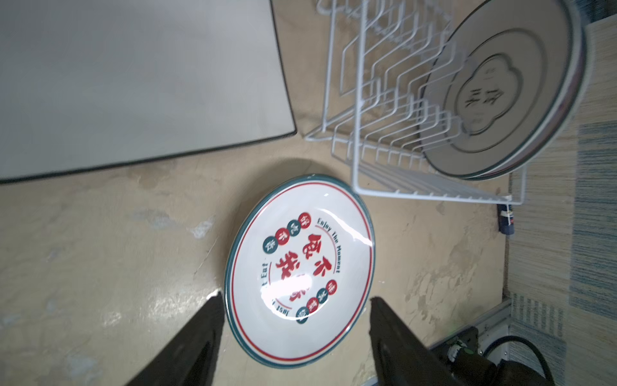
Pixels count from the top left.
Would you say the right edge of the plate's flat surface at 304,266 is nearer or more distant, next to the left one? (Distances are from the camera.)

More distant.

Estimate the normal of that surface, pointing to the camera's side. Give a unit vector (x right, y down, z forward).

x=0.54, y=0.06, z=-0.84

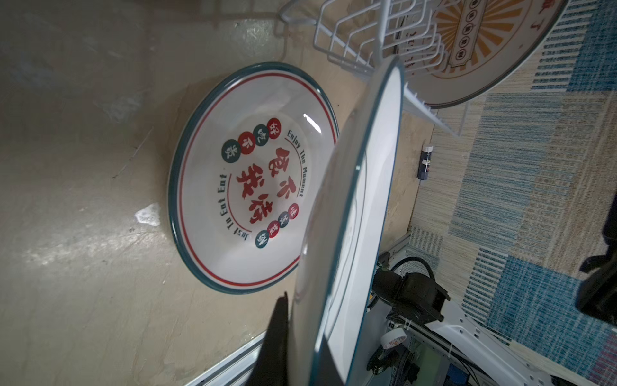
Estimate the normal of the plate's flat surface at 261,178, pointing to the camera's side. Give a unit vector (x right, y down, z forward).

x=0.75, y=0.27, z=-0.60

